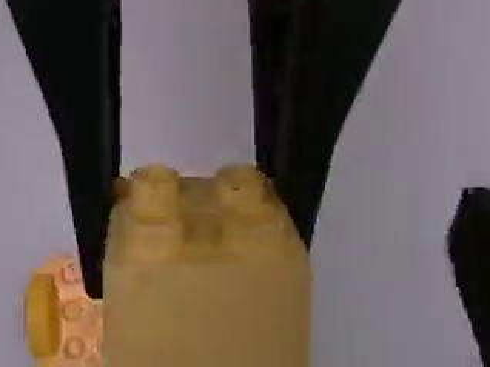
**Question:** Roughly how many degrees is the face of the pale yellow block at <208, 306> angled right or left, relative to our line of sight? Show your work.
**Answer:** Normal (right, down, forward): (0.13, 0.42, -0.90)
Result: right by 5°

